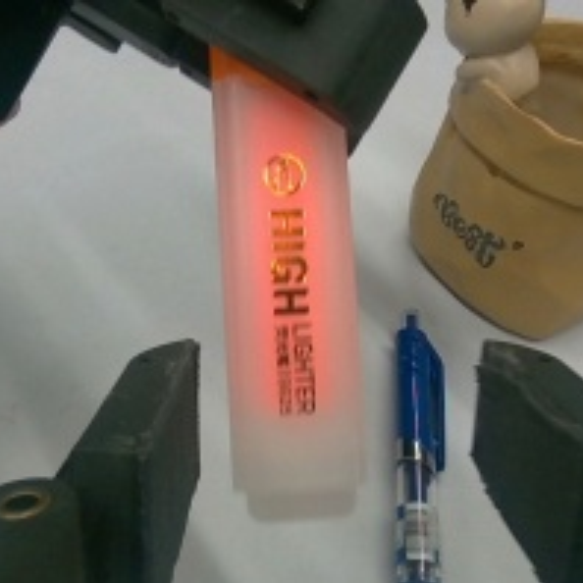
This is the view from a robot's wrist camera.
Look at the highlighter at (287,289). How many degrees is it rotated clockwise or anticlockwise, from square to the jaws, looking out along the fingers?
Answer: Anticlockwise by 6 degrees.
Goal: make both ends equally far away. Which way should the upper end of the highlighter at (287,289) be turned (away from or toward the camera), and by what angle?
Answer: Turn it away from the camera by 3 degrees.
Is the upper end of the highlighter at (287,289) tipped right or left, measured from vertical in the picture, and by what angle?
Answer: Left by 5 degrees.
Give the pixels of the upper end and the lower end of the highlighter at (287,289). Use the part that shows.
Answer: (266,46) and (307,516)
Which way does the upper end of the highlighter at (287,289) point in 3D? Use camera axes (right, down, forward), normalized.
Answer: [-0.09, -1.00, -0.05]
